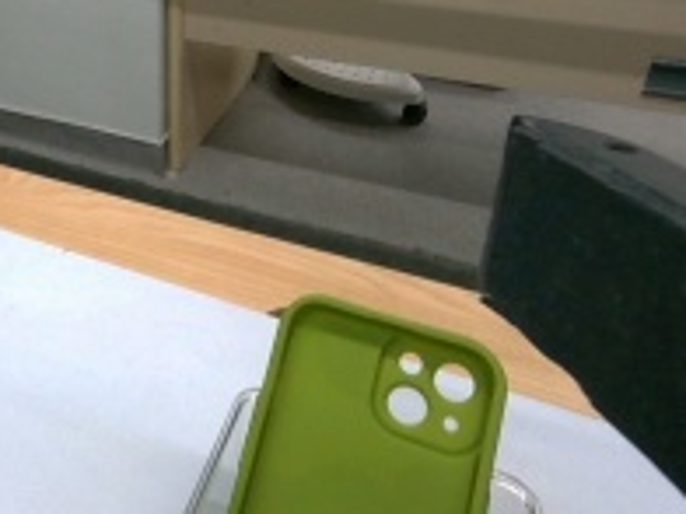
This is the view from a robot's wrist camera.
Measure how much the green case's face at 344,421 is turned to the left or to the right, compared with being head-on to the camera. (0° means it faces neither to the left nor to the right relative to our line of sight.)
1 degree right
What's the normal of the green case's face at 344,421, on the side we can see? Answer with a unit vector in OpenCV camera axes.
x=0.02, y=-0.24, z=-0.97
